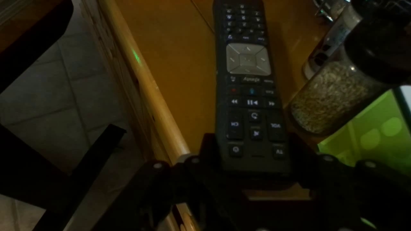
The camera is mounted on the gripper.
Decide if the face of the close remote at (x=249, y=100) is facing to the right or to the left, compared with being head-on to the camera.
right
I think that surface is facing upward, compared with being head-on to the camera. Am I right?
yes
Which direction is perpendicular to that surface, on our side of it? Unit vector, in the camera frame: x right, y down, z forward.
[0.09, -0.49, -0.87]
